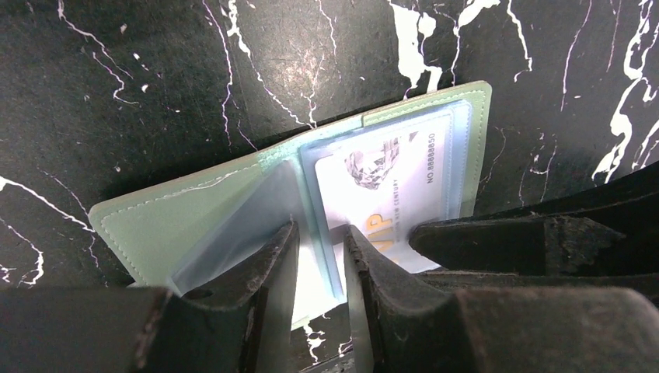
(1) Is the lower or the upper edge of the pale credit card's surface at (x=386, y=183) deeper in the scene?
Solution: lower
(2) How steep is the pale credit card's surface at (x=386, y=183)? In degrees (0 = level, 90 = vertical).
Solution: 2°
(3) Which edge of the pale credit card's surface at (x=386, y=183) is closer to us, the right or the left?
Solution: left
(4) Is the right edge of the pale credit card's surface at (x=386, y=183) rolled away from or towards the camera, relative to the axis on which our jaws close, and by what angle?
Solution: 19° away
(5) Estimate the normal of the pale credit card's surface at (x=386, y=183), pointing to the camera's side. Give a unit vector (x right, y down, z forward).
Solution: [0.34, 0.47, -0.81]
